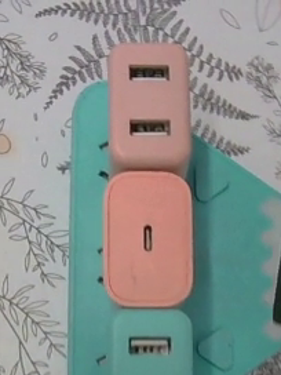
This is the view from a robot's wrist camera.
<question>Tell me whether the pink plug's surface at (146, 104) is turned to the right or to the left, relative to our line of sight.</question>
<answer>right</answer>
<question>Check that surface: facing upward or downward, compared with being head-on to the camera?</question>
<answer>up</answer>
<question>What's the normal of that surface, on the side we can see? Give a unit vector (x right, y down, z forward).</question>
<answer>(0.13, -0.34, -0.93)</answer>
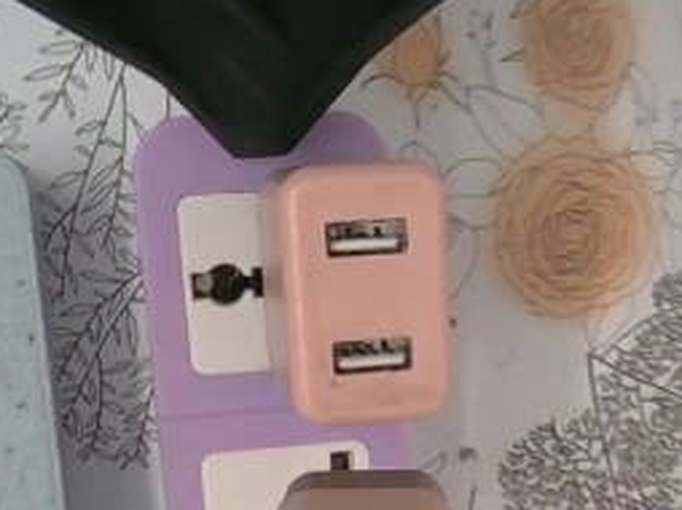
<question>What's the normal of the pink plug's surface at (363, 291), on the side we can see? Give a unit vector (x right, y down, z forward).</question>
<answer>(0.15, 0.04, -0.99)</answer>
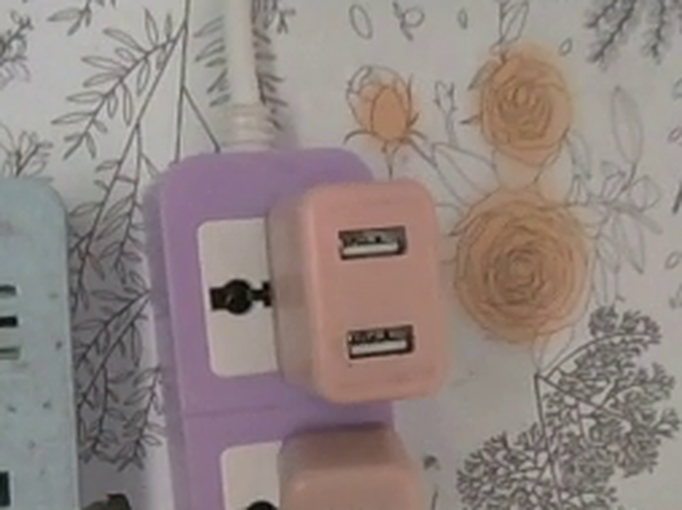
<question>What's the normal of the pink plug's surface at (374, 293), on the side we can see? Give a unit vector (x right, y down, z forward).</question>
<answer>(0.22, -0.02, -0.97)</answer>
